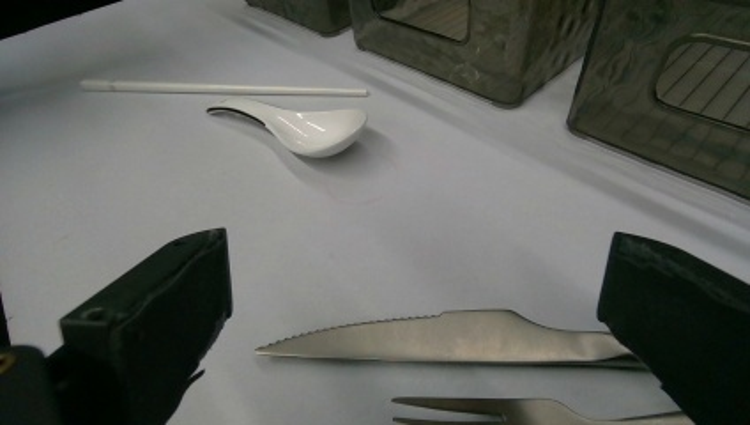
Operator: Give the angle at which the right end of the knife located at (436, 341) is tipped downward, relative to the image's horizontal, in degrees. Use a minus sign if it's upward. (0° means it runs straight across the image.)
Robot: -1
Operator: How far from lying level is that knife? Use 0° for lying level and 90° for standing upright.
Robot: 1°
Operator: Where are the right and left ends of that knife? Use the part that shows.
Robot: (639, 338) and (257, 343)
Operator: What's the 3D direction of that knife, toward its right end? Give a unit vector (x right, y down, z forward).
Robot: [0.99, -0.06, -0.14]
